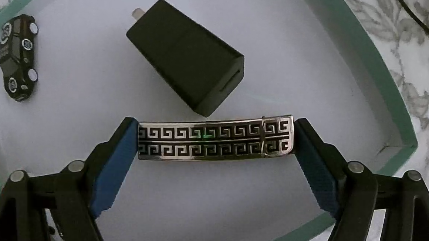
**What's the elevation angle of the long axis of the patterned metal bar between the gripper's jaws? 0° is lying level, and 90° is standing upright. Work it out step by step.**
Ends: right (294, 136); left (138, 140)
Axis, left to right (right, down, forward): (1.00, -0.03, -0.05)
Up: (-0.07, -0.02, -1.00)
Result: 1 degree

